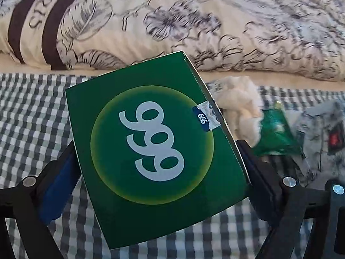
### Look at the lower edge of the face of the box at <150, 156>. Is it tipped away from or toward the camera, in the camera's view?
Toward the camera.

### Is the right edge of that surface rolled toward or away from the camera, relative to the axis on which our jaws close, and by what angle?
2° toward the camera.

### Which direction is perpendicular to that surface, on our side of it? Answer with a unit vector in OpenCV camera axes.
(0.05, -0.28, -0.96)

